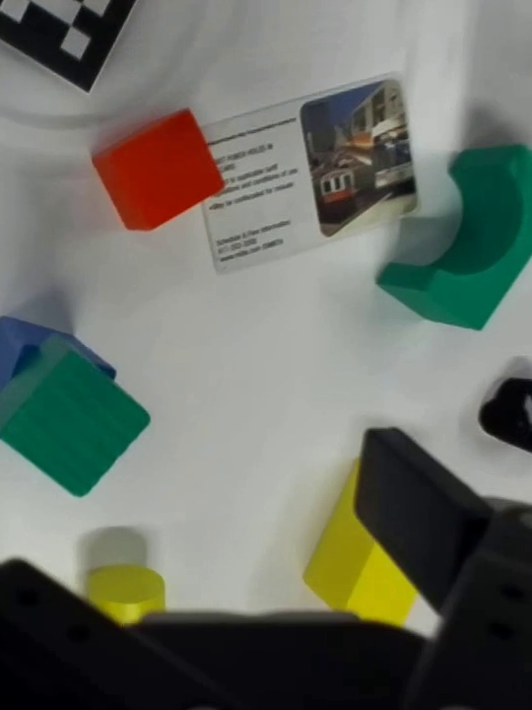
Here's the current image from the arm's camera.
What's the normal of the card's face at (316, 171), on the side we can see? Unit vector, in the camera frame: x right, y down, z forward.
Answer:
(0.45, 0.21, -0.87)
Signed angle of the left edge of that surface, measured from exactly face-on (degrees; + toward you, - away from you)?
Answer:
30
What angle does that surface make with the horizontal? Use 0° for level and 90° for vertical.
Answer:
1 degree
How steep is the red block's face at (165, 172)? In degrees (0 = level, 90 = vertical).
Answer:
3 degrees
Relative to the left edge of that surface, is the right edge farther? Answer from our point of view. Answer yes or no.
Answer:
Yes
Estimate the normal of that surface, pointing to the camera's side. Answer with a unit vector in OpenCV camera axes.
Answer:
(0.40, 0.22, -0.89)
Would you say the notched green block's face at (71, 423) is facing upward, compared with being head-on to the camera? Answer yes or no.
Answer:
No
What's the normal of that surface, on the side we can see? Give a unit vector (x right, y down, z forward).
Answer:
(0.36, 0.18, -0.92)
